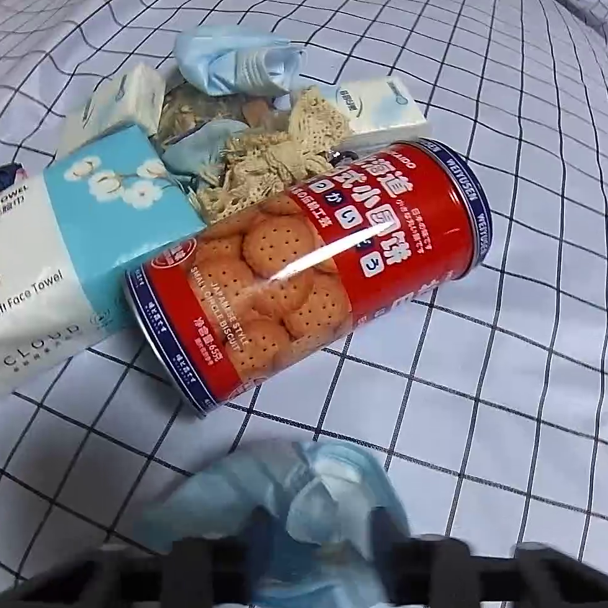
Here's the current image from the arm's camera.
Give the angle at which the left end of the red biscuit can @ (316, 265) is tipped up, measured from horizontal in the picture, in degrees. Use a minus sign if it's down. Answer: -28
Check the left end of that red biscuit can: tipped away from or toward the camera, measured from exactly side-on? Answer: Toward
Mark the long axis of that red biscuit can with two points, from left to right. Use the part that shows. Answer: (157, 357) and (481, 186)
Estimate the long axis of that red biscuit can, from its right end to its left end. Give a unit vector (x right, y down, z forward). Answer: x=-0.86, y=0.48, z=-0.19
